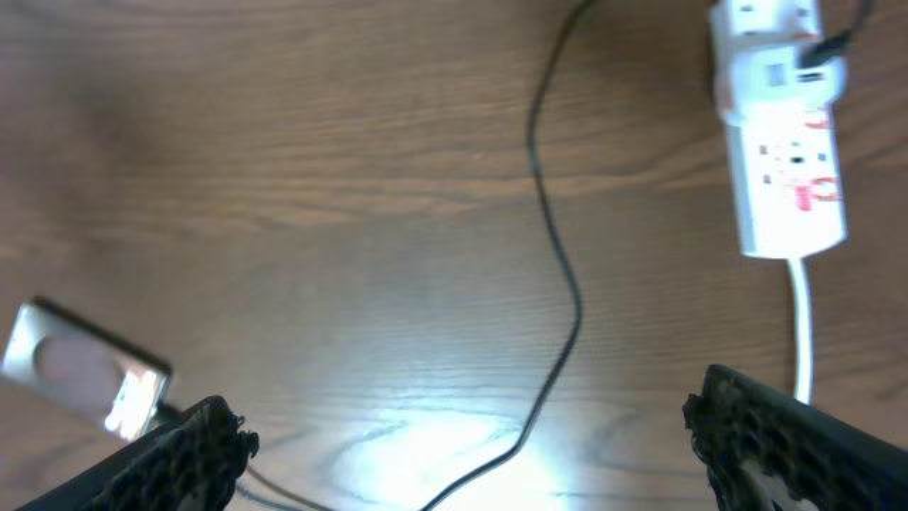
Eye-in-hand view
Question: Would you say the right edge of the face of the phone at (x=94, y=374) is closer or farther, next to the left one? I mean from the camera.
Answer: closer

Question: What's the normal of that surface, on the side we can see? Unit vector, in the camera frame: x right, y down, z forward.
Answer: [-0.15, 0.07, -0.99]

